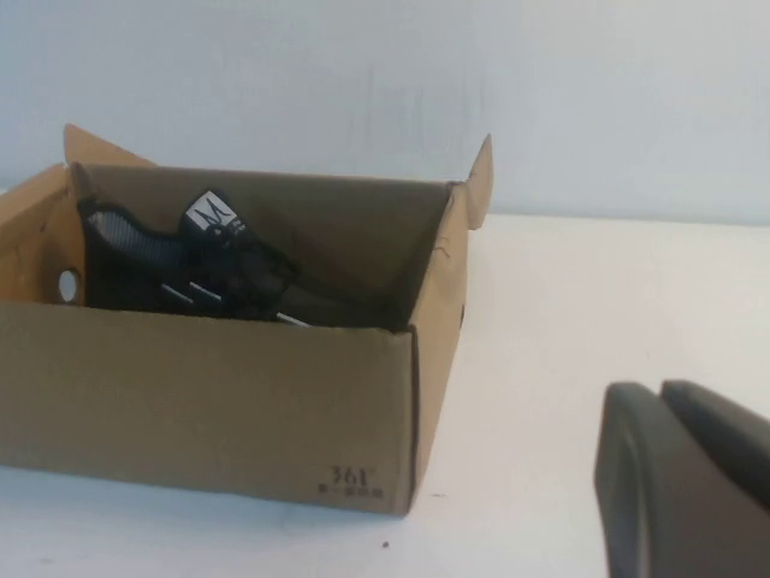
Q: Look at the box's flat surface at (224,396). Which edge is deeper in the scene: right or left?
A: Left
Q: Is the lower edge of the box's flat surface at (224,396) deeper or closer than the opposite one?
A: Deeper
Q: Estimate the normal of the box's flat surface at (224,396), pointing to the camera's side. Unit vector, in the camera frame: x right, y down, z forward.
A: (-0.22, 0.51, -0.83)
